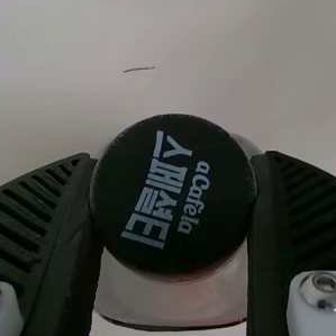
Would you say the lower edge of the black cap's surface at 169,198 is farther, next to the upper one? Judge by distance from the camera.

no

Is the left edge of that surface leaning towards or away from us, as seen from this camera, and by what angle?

3° away

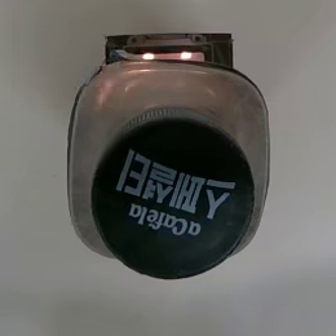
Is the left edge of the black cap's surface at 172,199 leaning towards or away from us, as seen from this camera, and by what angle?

1° towards

